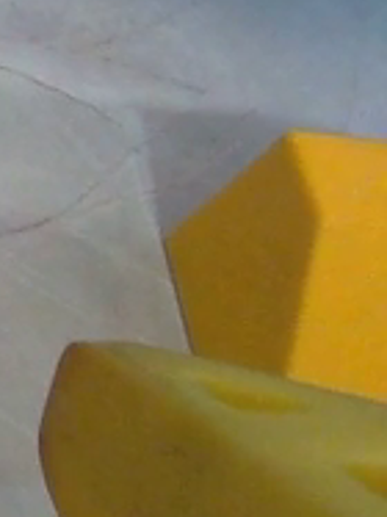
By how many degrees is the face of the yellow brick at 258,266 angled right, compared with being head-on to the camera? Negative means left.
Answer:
-55
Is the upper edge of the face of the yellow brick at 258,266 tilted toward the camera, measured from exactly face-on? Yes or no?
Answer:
no
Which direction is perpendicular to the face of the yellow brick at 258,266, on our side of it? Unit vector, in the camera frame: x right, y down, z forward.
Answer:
x=-0.84, y=-0.11, z=-0.53
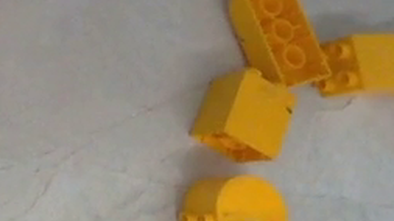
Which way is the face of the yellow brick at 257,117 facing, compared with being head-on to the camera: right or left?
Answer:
right
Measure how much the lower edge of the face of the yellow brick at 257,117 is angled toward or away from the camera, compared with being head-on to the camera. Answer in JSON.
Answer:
{"direction": "toward", "degrees": 10}
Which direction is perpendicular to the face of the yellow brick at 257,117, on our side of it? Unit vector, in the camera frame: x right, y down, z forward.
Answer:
x=0.50, y=-0.14, z=-0.85
